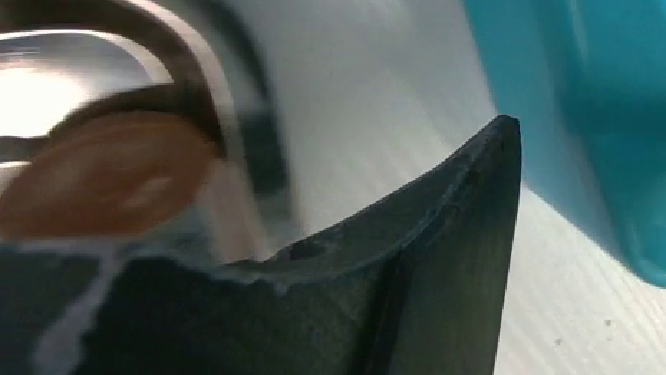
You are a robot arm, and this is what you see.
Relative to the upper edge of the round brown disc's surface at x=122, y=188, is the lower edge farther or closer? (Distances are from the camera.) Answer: farther
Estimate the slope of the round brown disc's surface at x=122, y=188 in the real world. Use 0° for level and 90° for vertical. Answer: 10 deg
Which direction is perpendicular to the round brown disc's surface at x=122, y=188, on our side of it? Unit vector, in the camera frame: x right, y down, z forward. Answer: x=0.16, y=0.50, z=-0.85
